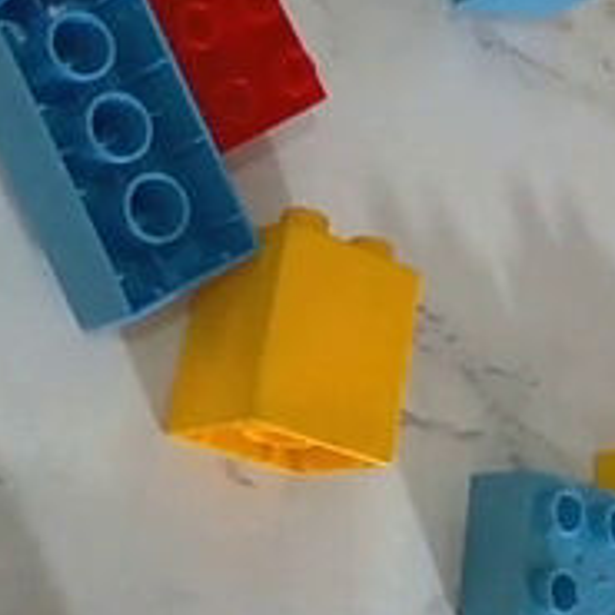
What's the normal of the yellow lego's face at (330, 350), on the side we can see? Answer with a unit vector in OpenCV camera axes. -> (0.55, -0.14, -0.82)
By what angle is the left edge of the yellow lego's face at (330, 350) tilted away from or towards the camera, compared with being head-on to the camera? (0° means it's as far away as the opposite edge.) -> towards by 35°
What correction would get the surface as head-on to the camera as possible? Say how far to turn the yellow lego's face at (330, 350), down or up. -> turn it down by 8°
